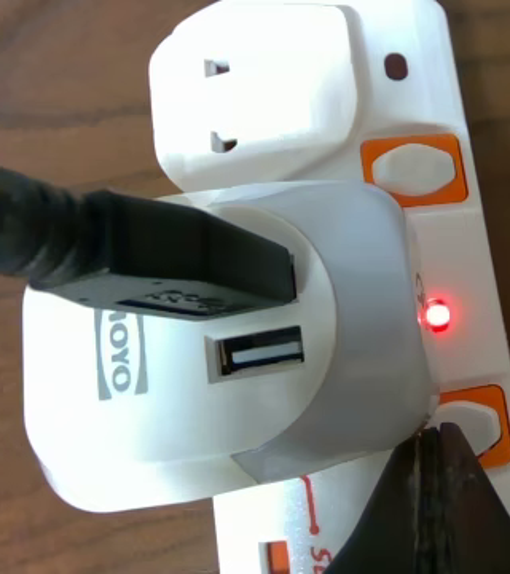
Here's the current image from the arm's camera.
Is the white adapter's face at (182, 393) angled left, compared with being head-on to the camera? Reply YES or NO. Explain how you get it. Normal (right, down, forward): [-0.43, -0.12, -0.90]
Result: YES
